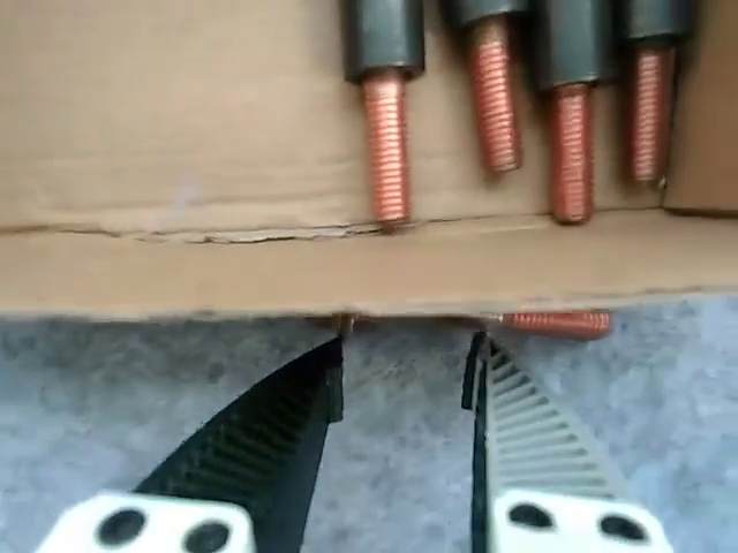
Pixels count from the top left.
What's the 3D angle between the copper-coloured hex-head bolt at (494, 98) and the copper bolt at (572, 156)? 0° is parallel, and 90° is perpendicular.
6 degrees
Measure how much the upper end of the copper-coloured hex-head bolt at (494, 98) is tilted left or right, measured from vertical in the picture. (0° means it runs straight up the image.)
left by 7 degrees
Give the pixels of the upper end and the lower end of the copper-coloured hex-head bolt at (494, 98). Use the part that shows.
(484, 18) and (503, 171)
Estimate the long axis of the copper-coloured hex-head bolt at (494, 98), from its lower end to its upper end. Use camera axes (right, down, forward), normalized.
(-0.19, -0.95, -0.26)
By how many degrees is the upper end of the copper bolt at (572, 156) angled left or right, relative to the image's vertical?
right by 1 degree
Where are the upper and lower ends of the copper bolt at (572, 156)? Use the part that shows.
(573, 84) and (571, 223)
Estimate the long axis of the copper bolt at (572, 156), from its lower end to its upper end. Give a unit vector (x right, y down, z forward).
(-0.09, -0.96, -0.26)
